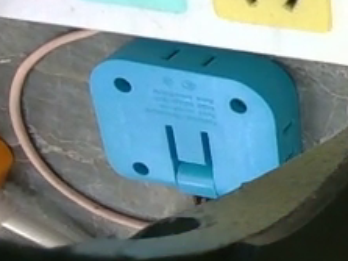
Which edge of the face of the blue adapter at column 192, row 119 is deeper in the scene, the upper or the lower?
lower

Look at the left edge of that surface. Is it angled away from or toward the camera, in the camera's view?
away

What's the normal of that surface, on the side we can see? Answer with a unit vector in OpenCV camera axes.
(-0.52, 0.57, -0.64)

